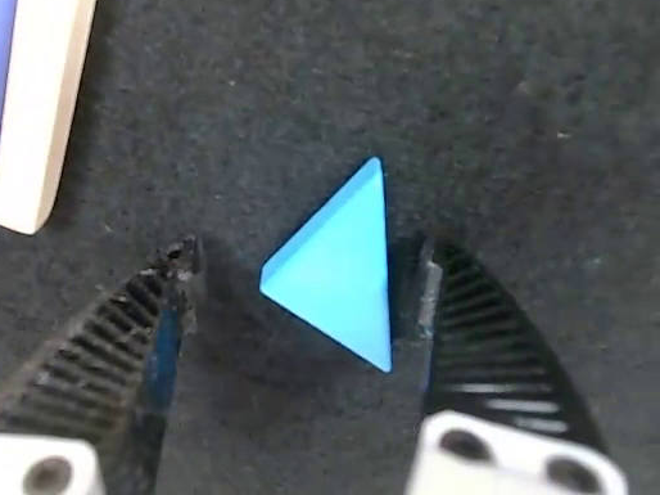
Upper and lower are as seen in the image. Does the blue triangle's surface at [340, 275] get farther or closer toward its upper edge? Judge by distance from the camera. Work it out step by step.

Normal (right, down, forward): [-0.07, 0.54, -0.84]
Result: closer

